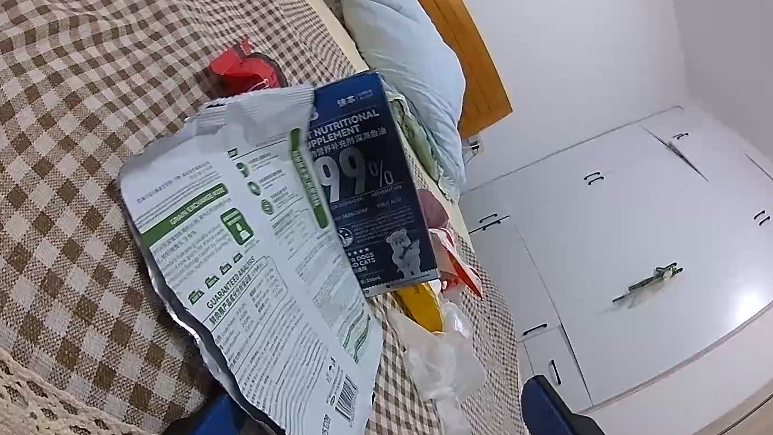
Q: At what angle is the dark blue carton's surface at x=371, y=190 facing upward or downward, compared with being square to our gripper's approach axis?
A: 13° down
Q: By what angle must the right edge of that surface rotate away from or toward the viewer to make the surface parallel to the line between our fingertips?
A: 0°
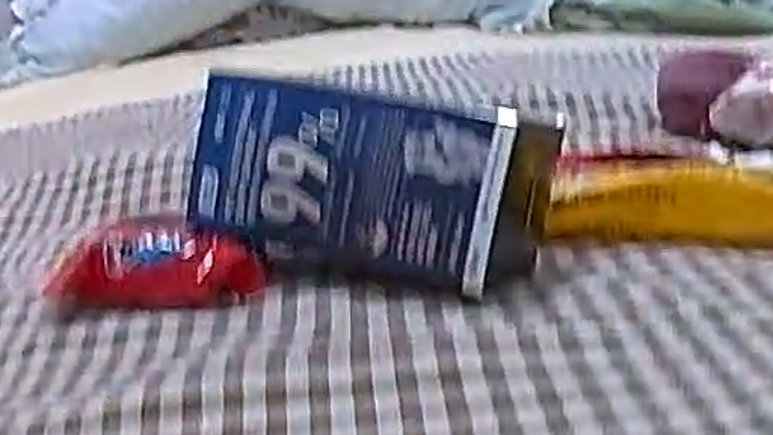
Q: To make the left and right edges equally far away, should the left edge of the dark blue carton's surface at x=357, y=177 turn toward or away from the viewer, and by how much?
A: turn it 28° toward the viewer
